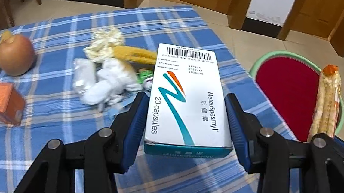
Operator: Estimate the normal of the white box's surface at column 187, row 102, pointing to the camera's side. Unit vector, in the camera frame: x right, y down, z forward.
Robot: [0.13, -0.58, -0.80]
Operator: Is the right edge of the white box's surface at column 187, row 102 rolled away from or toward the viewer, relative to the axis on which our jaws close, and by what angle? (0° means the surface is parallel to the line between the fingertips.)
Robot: 11 deg away from the viewer
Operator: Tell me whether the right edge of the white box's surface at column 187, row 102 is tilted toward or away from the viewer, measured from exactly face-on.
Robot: away from the viewer
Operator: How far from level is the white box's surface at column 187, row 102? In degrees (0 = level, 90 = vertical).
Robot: 3 deg
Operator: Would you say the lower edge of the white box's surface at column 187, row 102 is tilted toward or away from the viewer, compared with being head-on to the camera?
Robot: toward the viewer
